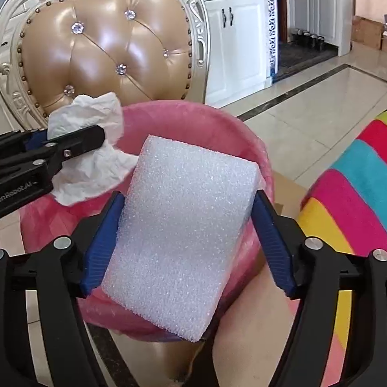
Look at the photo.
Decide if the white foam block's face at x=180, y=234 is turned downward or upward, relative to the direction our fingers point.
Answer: up
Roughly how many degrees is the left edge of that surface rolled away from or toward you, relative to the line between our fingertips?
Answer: 14° away
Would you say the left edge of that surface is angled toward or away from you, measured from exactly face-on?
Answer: away
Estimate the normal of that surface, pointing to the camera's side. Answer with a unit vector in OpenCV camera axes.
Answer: [-0.23, -0.07, -0.97]
